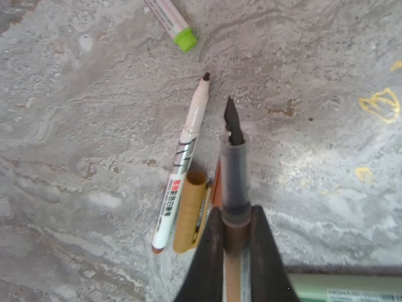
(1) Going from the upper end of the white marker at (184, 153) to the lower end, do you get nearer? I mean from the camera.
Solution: No
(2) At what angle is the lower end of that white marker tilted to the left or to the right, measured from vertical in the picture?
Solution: To the left by 16 degrees
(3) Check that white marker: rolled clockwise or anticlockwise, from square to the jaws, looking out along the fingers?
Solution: Clockwise
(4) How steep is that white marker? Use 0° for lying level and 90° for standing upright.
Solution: 2 degrees
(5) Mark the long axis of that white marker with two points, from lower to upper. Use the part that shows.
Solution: (156, 253) and (207, 72)
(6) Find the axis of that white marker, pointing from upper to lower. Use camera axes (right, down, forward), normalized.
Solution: x=-0.25, y=0.76, z=0.60
